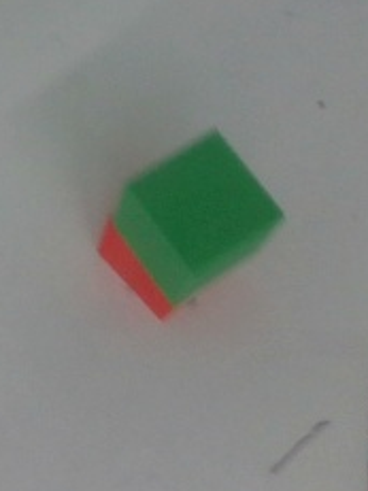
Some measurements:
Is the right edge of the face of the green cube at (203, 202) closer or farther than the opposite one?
farther
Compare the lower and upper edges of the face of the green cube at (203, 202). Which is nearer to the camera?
lower
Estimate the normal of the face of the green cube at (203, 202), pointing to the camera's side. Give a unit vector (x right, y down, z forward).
(0.13, -0.25, -0.96)
